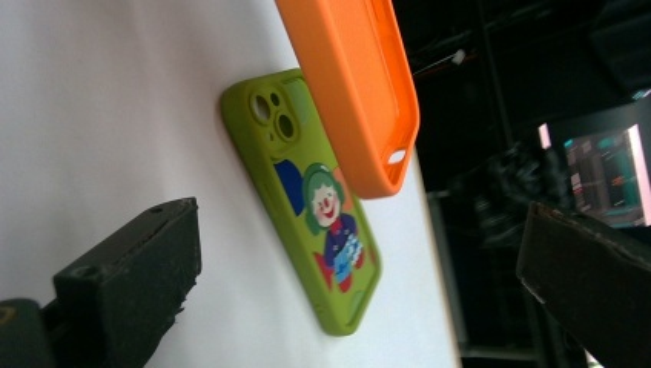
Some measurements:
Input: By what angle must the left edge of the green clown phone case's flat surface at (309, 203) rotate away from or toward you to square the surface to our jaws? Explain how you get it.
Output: Normal (right, down, forward): x=0.85, y=-0.17, z=-0.50
Line between the fingertips: x=1.00, y=0.01, z=0.01
Result: turn it away from me by 58 deg
